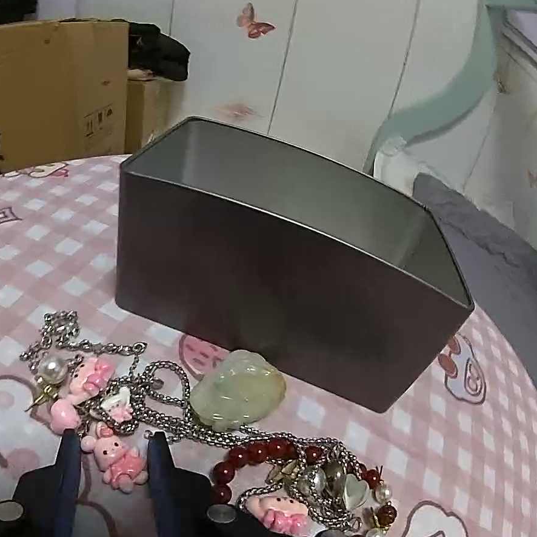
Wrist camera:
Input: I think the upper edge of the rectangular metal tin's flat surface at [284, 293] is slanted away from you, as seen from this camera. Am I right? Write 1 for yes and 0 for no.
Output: 0
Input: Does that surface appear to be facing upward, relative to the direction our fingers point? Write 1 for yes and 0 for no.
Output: 0
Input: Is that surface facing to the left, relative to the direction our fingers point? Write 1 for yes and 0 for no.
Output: 1
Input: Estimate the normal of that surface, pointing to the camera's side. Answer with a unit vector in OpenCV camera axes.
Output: x=-0.15, y=0.54, z=-0.83
